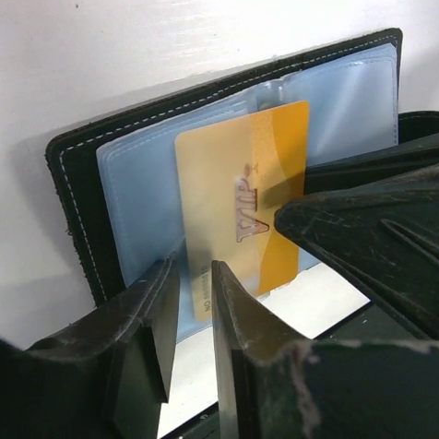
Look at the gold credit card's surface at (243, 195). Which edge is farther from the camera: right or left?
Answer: The right edge.
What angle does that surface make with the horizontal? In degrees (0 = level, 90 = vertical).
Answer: 4 deg.
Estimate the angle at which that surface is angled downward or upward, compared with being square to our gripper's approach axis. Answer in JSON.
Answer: {"direction": "up", "degrees": 23}
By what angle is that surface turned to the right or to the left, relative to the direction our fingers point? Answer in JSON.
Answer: {"direction": "right", "degrees": 31}
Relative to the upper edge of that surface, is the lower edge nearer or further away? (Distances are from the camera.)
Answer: Further away.
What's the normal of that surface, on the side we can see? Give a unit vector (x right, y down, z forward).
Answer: [0.50, 0.41, -0.76]
